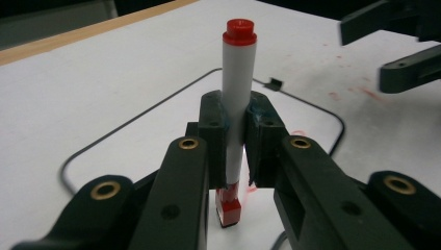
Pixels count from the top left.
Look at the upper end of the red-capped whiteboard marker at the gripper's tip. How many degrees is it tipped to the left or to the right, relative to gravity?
1 degree to the left.
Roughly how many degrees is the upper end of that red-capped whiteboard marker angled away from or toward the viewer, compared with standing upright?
15 degrees away from the viewer.
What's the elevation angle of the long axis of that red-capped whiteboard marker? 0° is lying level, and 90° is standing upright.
75 degrees.
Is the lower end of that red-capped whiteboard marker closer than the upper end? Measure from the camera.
No.
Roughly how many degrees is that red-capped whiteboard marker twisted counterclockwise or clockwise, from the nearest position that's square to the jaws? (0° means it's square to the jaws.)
2 degrees clockwise.
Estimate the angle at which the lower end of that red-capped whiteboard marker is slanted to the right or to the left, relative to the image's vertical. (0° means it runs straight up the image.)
4 degrees to the left.
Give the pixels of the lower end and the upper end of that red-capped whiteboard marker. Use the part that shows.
(x=227, y=227) and (x=243, y=19)
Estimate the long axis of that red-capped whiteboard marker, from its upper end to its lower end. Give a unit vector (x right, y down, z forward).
(-0.03, 0.88, 0.48)
